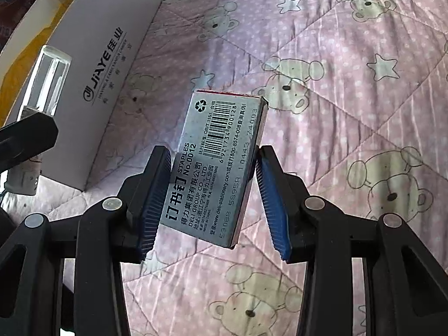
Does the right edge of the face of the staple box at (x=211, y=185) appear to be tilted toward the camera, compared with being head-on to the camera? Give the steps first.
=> Normal (right, down, forward): [-0.37, -0.03, -0.93]
Result: yes
